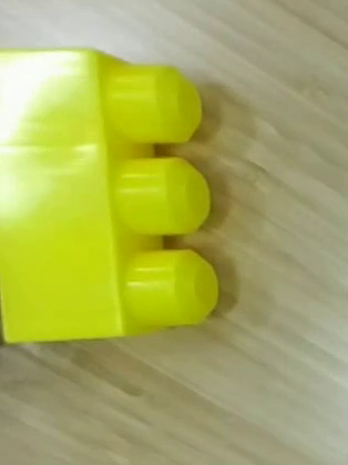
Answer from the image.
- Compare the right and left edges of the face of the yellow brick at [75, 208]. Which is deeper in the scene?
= The left edge
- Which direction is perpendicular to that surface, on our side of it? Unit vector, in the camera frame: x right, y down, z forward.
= [-0.44, 0.01, -0.90]
